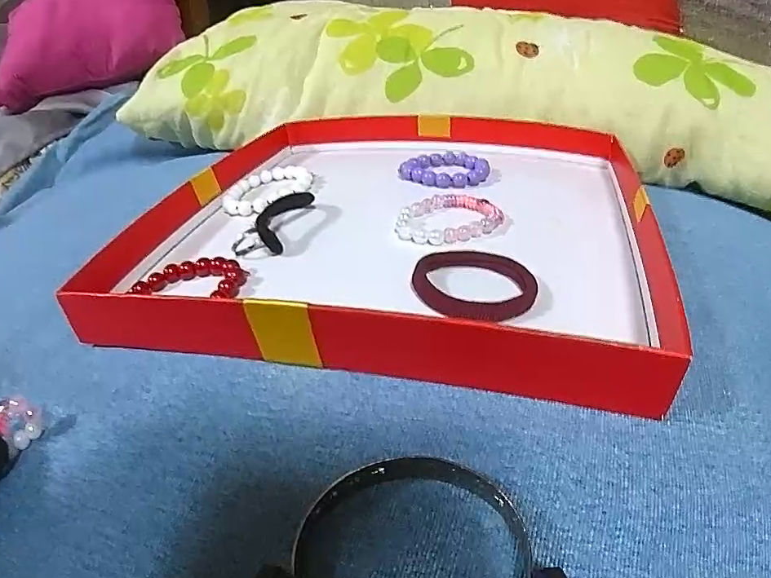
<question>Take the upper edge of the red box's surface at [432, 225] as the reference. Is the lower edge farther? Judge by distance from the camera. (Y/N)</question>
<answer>N</answer>
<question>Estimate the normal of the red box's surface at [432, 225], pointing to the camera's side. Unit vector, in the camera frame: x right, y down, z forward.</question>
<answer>x=-0.07, y=-0.83, z=-0.55</answer>
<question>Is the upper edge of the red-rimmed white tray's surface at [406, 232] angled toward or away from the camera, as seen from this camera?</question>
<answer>Away from the camera</answer>
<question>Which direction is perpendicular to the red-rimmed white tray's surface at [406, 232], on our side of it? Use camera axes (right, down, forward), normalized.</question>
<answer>x=-0.07, y=-0.83, z=-0.55</answer>
